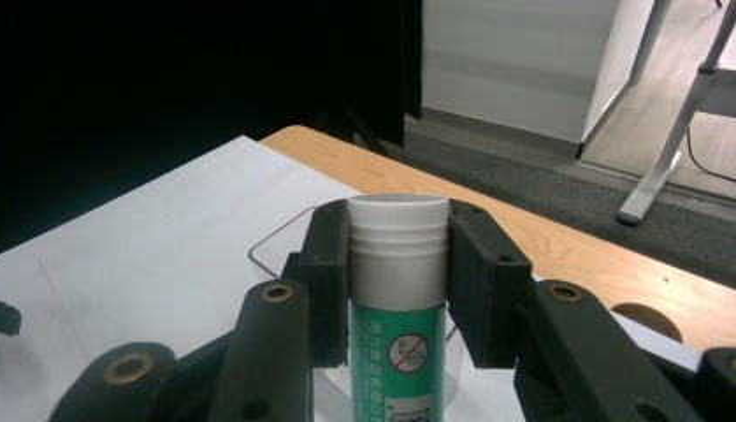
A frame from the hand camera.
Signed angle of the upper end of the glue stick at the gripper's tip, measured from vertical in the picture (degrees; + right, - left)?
-1
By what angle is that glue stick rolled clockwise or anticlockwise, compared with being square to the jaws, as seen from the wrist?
2 degrees anticlockwise.
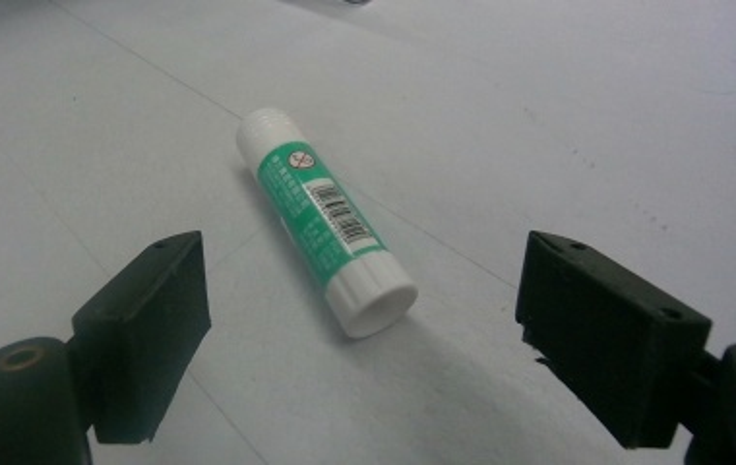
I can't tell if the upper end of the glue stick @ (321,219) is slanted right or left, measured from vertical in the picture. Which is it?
Left.
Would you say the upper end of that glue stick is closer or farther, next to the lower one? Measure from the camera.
Farther.
